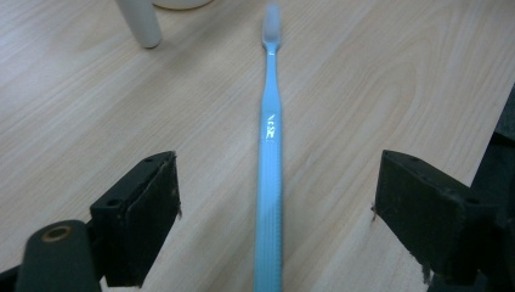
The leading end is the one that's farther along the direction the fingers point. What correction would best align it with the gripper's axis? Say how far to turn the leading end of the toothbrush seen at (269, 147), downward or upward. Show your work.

Ends: upper (272, 3); lower (267, 291)
Axis, lower to upper (right, down, forward): (0.04, -0.90, 0.43)
Fingers: (0.00, -0.30, 0.95)
Result: turn it down by 47°

